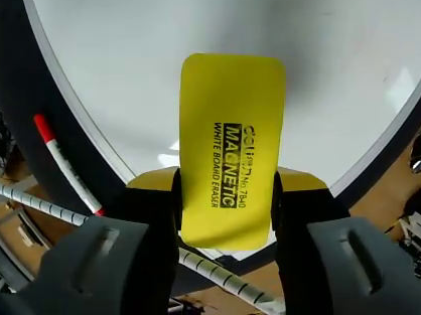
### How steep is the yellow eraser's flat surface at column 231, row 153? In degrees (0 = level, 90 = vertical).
4°

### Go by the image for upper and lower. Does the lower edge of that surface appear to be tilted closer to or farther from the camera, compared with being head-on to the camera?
farther

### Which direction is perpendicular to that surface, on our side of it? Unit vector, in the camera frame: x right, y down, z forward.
[-0.08, 0.30, -0.95]

